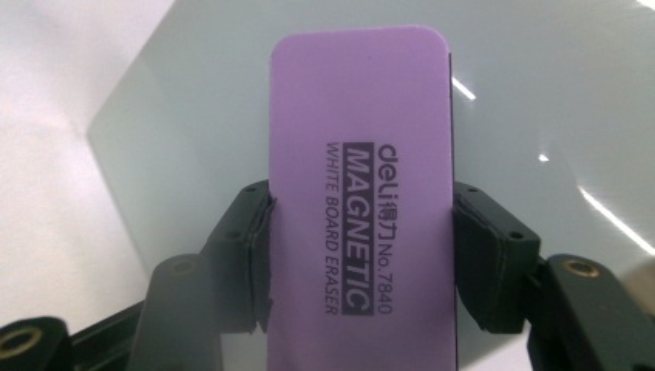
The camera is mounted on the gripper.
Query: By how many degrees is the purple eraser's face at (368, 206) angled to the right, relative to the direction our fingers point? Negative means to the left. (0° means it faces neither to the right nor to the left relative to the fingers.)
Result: -9
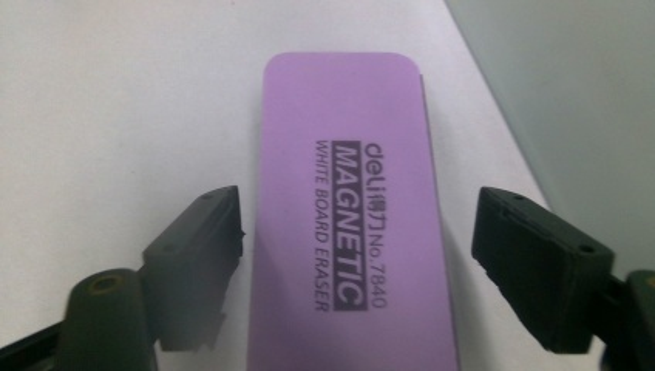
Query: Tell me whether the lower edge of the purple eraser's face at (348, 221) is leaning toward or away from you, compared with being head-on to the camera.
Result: Toward.
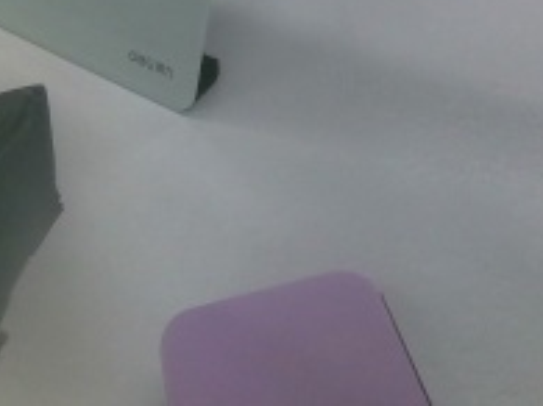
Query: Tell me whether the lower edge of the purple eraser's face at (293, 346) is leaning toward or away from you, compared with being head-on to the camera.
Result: Toward.
